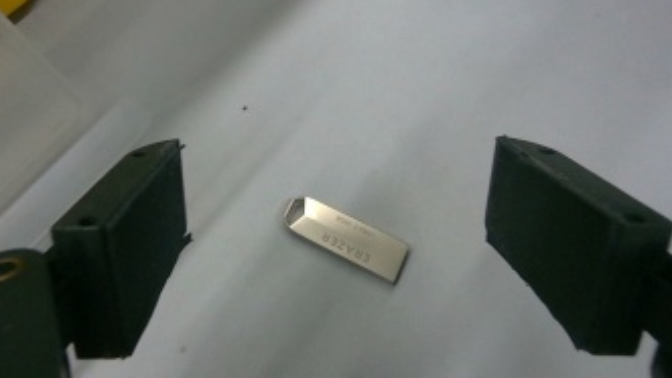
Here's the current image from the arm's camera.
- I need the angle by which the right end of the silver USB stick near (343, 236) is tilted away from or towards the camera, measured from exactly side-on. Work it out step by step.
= Ends: right (403, 265); left (286, 208)
Axis, left to right (right, down, forward): x=0.90, y=0.40, z=-0.17
Result: 7 deg towards the camera
